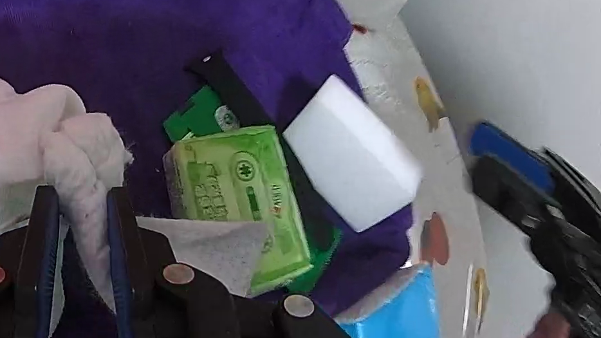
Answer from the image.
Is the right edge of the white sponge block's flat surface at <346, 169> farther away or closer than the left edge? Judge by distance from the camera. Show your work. Normal (right, down, forward): (-0.35, 0.57, -0.74)
Result: closer
